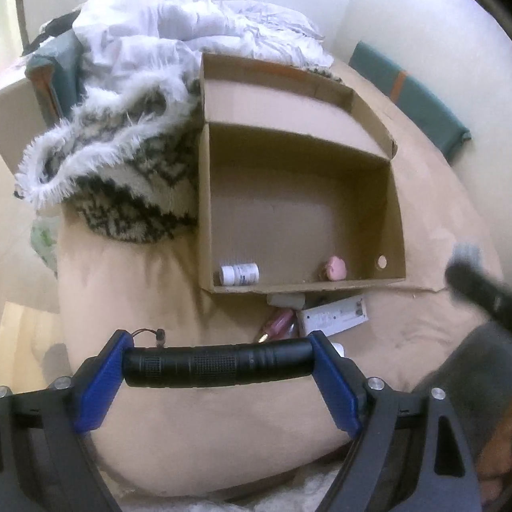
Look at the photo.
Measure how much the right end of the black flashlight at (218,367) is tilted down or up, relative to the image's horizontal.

Up by 4°

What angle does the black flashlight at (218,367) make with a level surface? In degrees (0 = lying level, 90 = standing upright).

9°

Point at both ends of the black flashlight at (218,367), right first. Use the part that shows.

(314,354) and (121,369)

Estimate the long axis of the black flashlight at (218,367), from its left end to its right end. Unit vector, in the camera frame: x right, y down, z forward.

[0.99, -0.08, 0.15]

